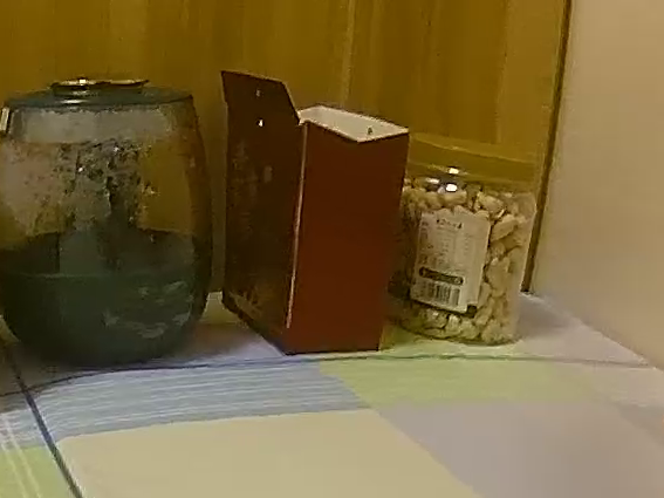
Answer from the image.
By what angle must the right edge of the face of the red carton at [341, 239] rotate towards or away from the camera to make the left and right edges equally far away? Turn it 27° towards the camera
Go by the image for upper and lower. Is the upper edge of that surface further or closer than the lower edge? Closer
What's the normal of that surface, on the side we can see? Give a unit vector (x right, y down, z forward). x=0.44, y=0.25, z=-0.87
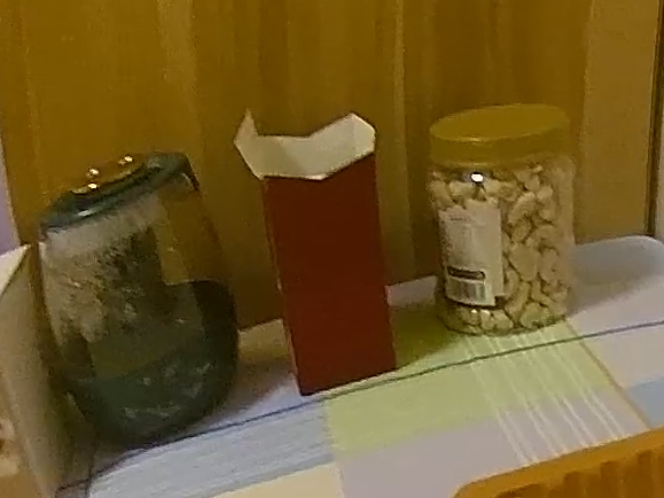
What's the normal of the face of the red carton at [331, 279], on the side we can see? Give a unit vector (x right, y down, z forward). x=0.11, y=0.33, z=-0.94
